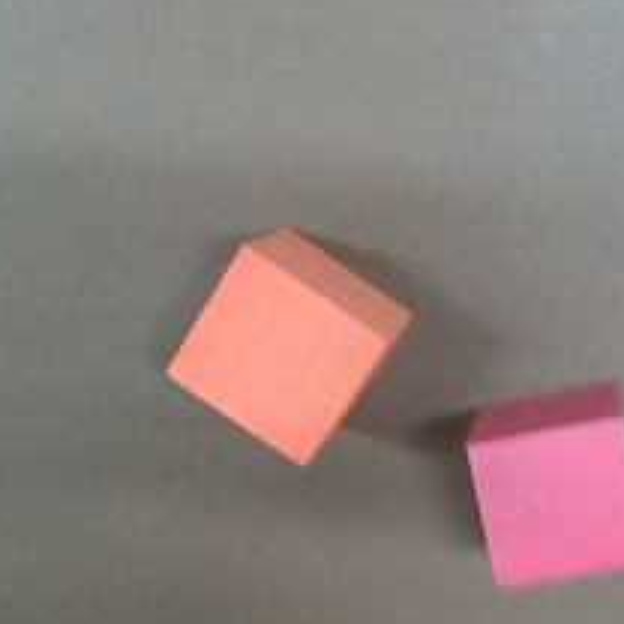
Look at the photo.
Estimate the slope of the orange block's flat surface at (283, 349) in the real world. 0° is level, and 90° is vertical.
3°
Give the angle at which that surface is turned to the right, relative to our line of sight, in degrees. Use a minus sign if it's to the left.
-18
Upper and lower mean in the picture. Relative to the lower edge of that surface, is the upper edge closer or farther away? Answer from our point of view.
Closer
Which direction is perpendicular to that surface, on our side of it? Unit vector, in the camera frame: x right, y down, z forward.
[-0.28, 0.18, -0.94]
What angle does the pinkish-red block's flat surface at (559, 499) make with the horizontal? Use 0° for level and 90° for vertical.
1°
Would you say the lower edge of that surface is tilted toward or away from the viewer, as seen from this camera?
Away
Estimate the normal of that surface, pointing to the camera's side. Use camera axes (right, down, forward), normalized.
[-0.22, 0.16, -0.96]
